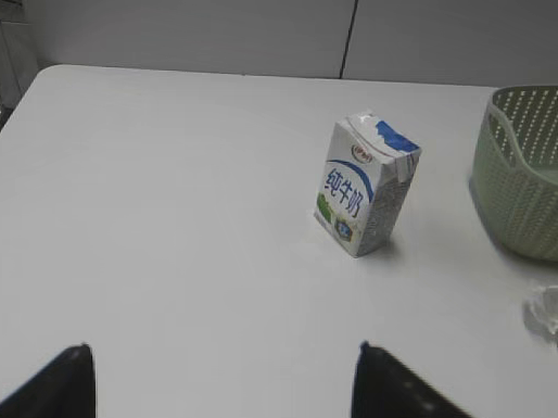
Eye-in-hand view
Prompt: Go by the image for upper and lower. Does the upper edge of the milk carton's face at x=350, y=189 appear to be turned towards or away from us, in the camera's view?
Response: towards us

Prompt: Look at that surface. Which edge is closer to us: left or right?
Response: the right edge

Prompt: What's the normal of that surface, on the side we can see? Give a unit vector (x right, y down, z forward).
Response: x=-0.83, y=0.22, z=-0.51

